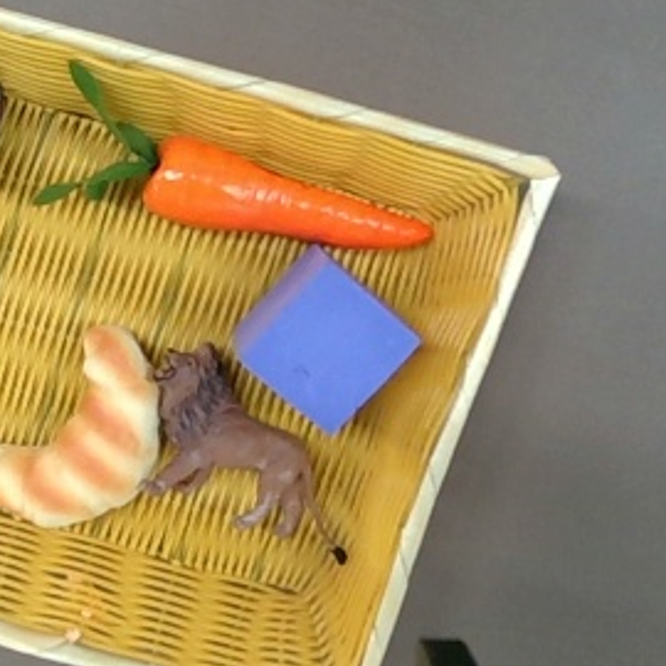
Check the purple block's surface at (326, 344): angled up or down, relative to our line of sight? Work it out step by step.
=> Normal (right, down, forward): [0.06, 0.14, -0.99]
Result: down
